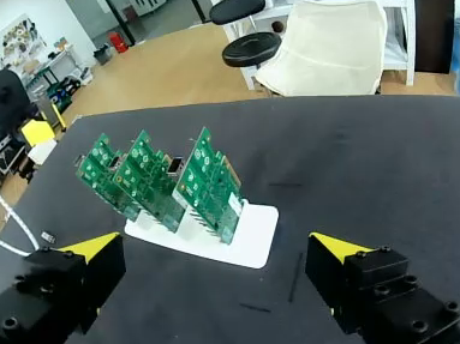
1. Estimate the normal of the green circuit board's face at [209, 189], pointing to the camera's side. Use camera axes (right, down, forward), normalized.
[0.88, 0.07, -0.46]
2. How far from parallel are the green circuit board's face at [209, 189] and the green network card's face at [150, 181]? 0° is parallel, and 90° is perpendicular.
2 degrees
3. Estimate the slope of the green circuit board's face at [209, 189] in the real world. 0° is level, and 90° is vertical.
89 degrees
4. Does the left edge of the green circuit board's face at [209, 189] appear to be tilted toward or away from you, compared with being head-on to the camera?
toward
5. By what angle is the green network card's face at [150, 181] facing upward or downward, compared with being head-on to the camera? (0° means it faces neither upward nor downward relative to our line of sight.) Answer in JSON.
{"direction": "down", "degrees": 7}
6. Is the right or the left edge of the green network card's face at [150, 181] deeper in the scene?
right
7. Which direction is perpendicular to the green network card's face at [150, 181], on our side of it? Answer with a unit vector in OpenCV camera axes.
[0.87, 0.05, -0.49]
